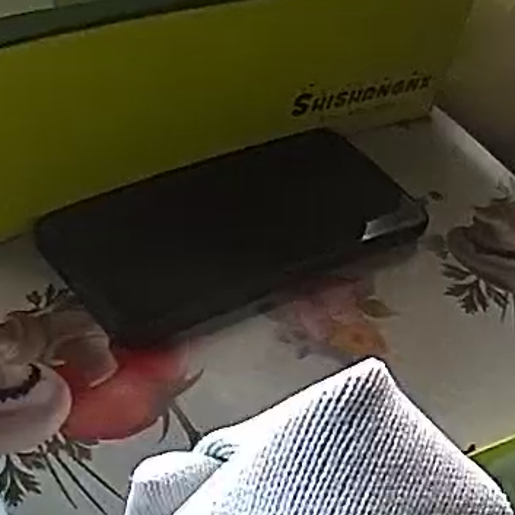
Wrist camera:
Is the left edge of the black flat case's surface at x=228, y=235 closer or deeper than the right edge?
Closer
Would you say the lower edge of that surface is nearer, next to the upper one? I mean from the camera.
Yes
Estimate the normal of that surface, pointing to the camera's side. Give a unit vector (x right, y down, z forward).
[0.20, -0.70, -0.69]
